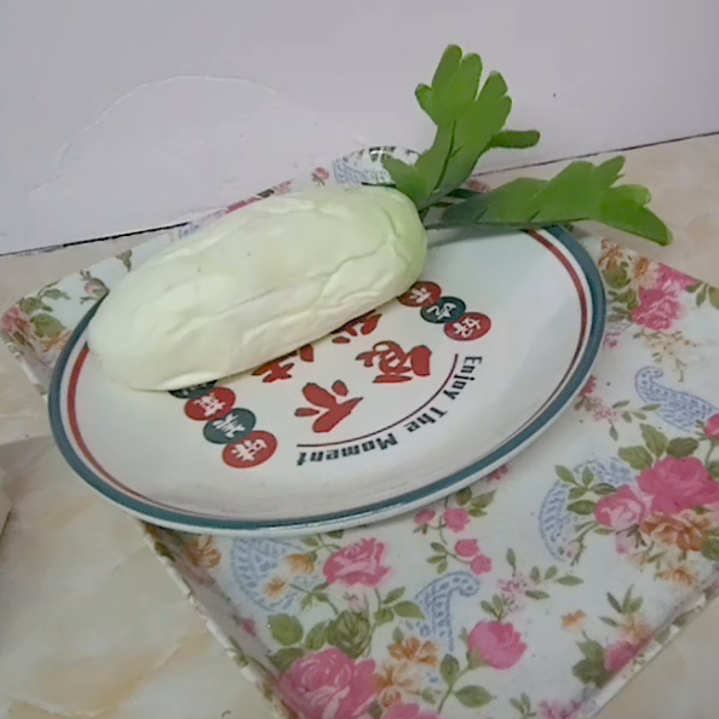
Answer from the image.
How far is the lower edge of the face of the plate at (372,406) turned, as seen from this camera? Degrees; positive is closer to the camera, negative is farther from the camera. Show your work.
Normal (right, down, forward): (-0.18, -0.81, -0.55)
Result: 53
